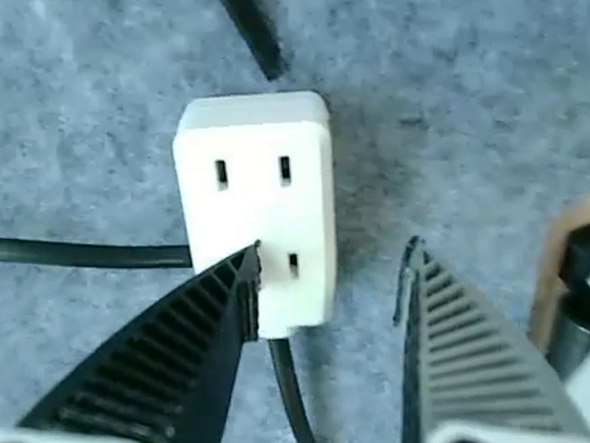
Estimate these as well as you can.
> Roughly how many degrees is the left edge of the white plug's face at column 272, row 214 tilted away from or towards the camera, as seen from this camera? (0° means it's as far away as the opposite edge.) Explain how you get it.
Normal (right, down, forward): [-0.02, 0.55, -0.84]
Result: 4° away
